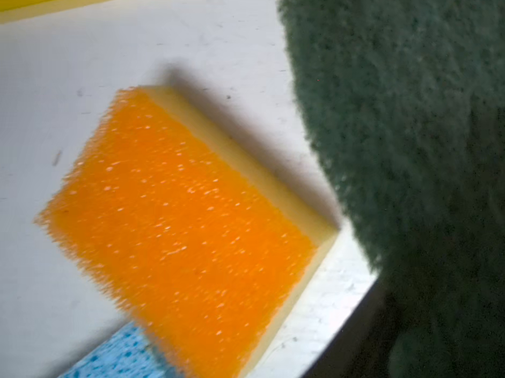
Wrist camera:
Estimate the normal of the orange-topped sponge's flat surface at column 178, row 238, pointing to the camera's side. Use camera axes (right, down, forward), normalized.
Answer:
x=-0.65, y=0.17, z=-0.74
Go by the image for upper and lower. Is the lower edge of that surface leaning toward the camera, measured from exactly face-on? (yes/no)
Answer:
No.
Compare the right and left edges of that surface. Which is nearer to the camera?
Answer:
The right edge.
